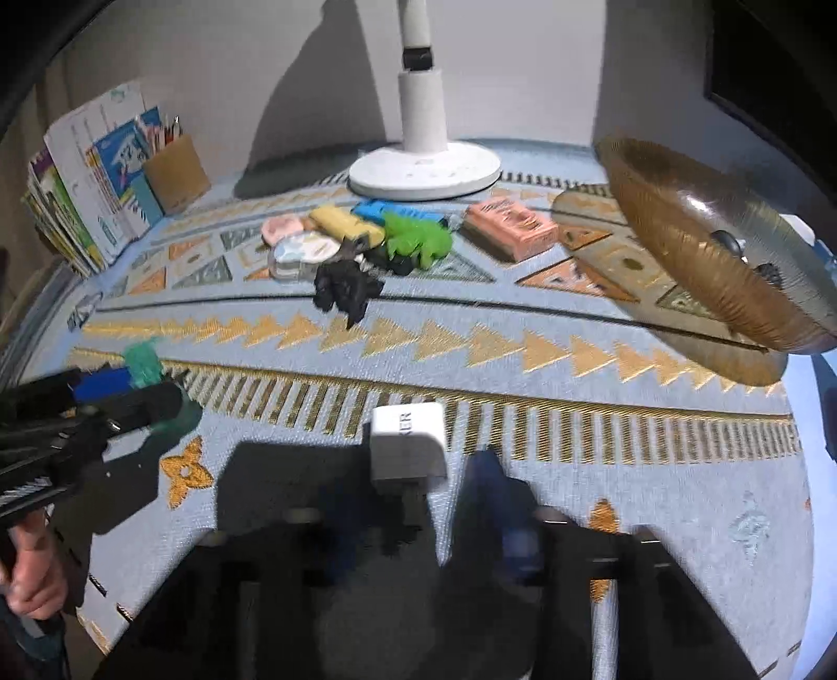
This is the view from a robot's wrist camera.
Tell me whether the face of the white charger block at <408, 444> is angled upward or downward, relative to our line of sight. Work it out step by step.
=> Normal (right, down, forward): x=-0.07, y=-0.66, z=-0.75
Result: Up.
